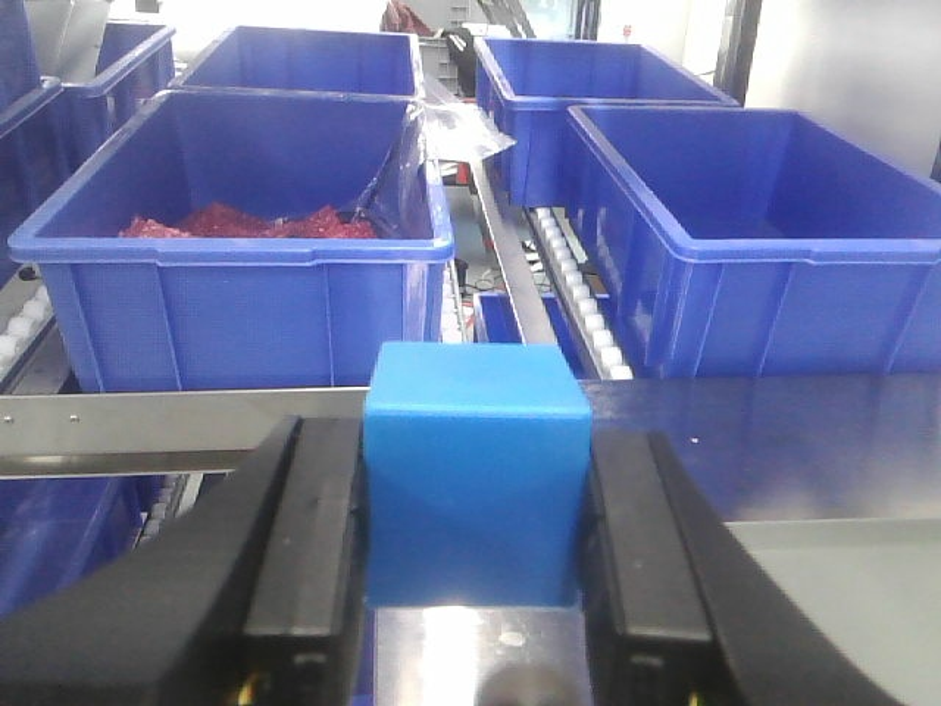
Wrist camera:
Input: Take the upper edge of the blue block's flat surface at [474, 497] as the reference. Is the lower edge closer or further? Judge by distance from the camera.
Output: further
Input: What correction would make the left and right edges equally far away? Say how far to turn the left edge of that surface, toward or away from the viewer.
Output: turn it 1° away from the viewer
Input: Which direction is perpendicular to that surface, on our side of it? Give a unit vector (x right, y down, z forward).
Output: x=0.01, y=0.50, z=-0.87
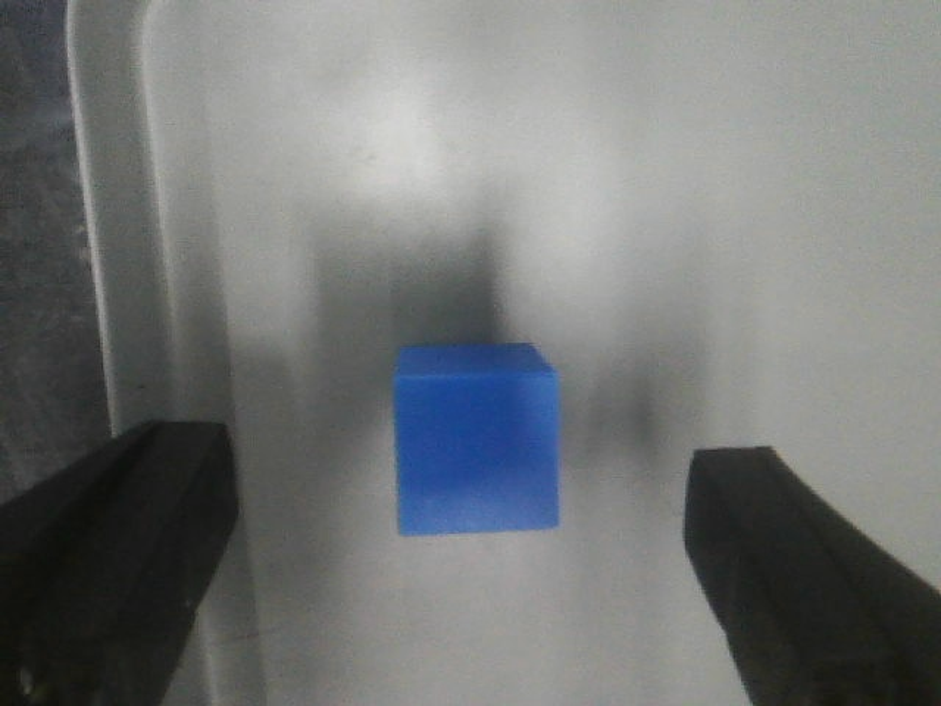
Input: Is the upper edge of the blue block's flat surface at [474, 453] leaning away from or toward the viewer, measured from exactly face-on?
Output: toward
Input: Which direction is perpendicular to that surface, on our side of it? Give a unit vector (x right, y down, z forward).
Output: x=0.10, y=0.13, z=-0.99
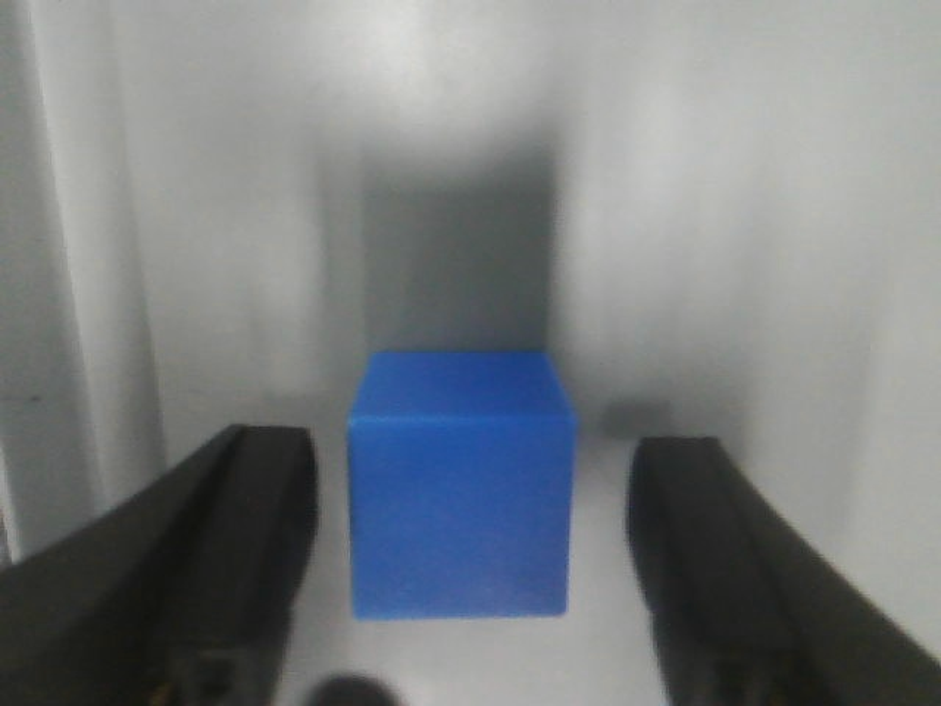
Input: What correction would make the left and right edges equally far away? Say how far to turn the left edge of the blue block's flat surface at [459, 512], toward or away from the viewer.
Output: turn it 4° away from the viewer
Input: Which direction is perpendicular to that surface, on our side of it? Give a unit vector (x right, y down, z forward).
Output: x=0.08, y=0.27, z=-0.96
